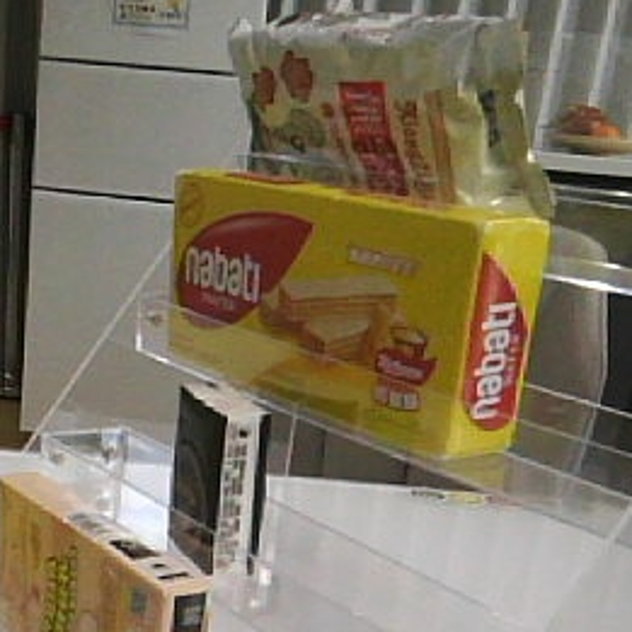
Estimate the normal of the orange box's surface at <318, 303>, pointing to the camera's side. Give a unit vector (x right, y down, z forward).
x=-0.76, y=0.05, z=-0.65
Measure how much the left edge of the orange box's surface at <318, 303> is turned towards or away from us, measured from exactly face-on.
away by 49°
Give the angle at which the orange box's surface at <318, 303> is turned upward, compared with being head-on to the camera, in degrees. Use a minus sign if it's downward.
-4
